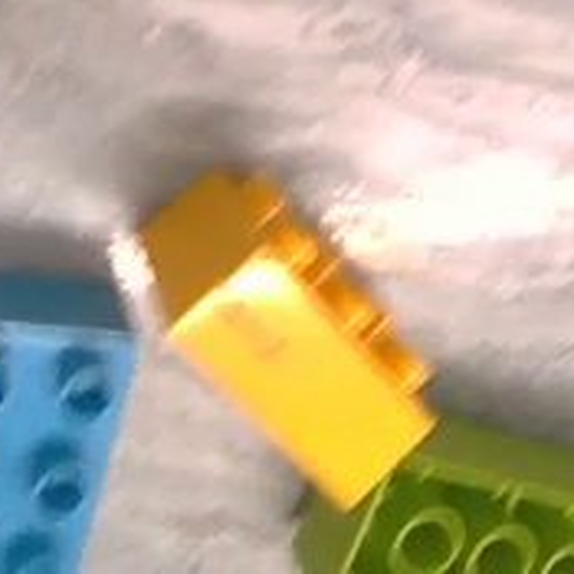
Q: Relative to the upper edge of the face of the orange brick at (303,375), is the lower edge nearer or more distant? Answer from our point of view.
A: more distant
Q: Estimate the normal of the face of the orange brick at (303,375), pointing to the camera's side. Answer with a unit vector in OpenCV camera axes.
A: (0.25, 0.48, -0.84)
